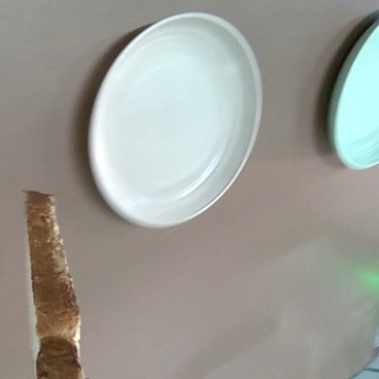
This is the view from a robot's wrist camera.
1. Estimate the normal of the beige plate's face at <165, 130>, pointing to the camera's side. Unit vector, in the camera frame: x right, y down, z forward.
[0.64, 0.24, -0.73]
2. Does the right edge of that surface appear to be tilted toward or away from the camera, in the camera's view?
Away from the camera
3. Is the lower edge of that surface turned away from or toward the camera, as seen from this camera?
Away from the camera
